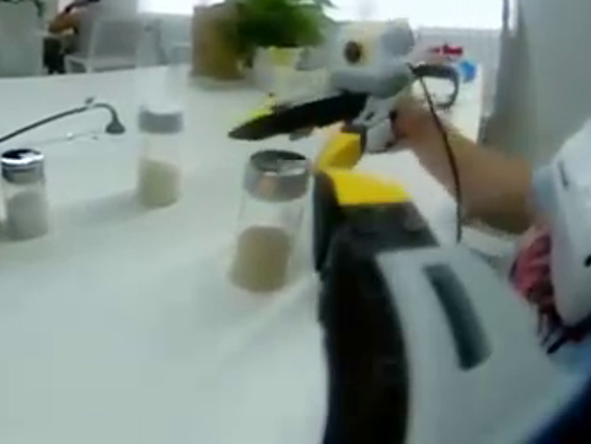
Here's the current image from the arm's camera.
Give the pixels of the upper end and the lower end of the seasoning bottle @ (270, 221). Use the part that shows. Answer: (282, 151) and (254, 289)
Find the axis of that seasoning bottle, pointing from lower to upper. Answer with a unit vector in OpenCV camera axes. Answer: [0.15, -0.84, -0.52]
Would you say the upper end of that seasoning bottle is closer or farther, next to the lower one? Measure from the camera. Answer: Closer.
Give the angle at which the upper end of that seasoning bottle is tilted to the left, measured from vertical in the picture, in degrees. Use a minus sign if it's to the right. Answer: -11
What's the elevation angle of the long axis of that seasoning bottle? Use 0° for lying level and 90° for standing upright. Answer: 89 degrees.
